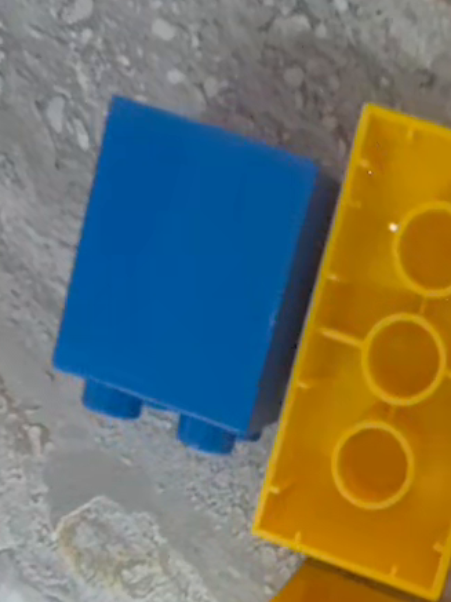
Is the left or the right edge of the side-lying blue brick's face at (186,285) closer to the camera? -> the right edge
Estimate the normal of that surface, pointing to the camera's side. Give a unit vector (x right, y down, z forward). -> (-0.29, -0.01, -0.96)
